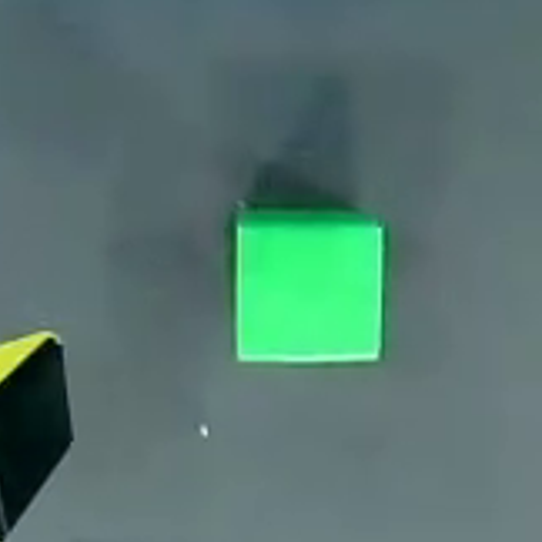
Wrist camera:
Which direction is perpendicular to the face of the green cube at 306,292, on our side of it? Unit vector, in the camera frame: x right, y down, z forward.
[0.02, 0.18, -0.98]
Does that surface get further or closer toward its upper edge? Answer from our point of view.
Closer
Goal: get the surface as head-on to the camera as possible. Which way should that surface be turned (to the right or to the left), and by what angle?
Turn it 4° left
